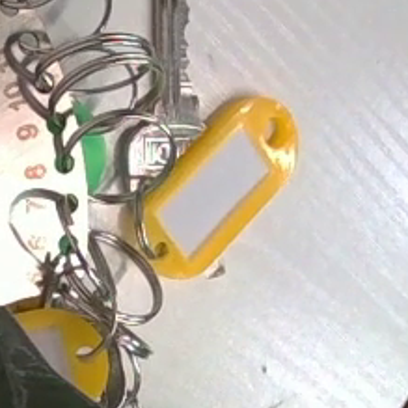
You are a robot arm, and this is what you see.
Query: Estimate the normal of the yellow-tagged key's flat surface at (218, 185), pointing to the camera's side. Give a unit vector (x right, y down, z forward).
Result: x=0.60, y=0.08, z=-0.79
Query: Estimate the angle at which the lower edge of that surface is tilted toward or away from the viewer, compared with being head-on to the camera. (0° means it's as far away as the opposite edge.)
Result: 5° away from the viewer
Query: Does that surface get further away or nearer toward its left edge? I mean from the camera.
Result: nearer
